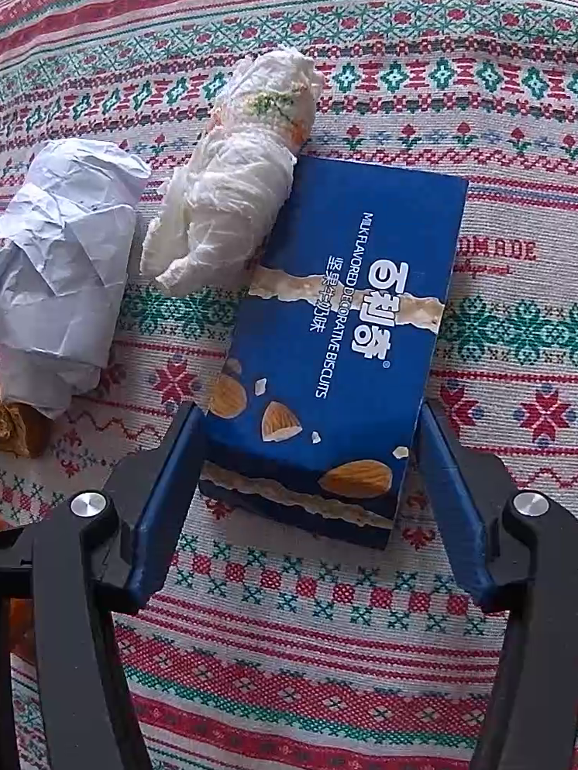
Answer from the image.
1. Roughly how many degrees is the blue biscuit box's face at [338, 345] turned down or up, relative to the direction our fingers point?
34° up
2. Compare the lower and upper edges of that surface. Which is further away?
upper
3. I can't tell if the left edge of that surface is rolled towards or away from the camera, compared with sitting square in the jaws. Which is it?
away
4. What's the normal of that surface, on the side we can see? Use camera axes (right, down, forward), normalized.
x=-0.23, y=-0.14, z=-0.96
